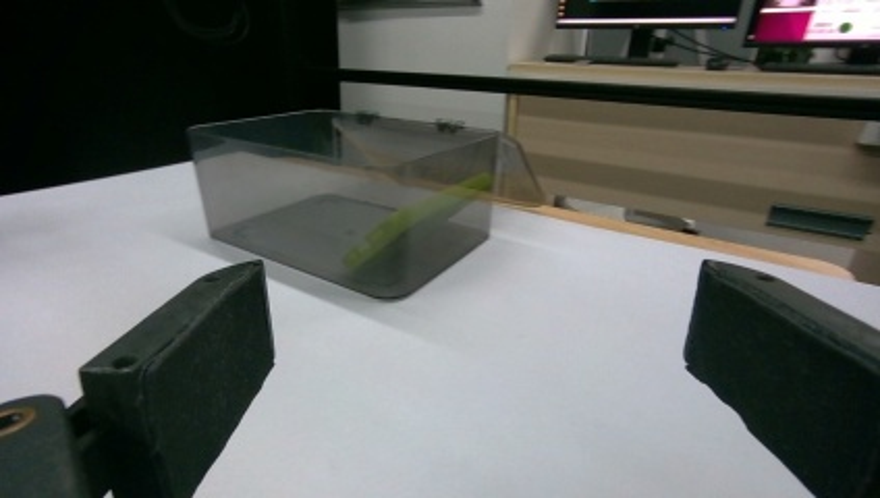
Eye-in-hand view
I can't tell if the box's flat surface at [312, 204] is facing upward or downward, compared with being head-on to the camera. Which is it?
Down.
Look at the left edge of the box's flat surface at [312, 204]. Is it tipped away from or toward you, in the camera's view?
Away.
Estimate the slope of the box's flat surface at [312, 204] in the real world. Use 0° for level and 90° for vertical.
90°.
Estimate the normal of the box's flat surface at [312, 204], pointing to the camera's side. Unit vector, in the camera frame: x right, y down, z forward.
(-0.51, 0.34, -0.79)
